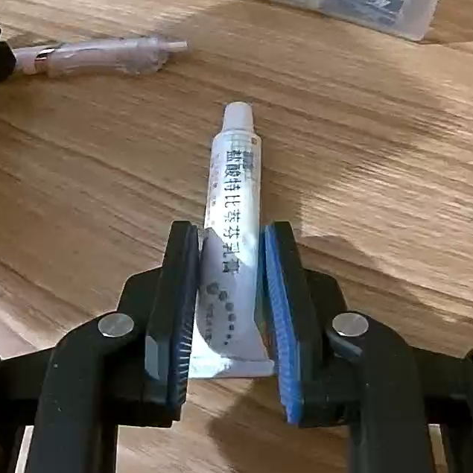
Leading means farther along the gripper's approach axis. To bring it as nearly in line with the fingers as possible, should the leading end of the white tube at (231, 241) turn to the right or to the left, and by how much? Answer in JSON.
{"turn": "left", "degrees": 4}

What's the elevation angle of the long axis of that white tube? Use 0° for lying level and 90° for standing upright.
3 degrees

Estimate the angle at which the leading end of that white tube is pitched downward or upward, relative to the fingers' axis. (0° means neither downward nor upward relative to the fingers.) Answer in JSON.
{"direction": "up", "degrees": 35}

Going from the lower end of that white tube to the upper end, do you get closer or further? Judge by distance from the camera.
further

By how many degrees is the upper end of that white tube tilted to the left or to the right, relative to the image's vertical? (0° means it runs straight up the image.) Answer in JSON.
{"direction": "right", "degrees": 3}

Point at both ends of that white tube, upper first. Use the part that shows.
(238, 102) and (223, 379)

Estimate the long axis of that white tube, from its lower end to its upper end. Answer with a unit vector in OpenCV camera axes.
x=0.04, y=-0.89, z=0.45

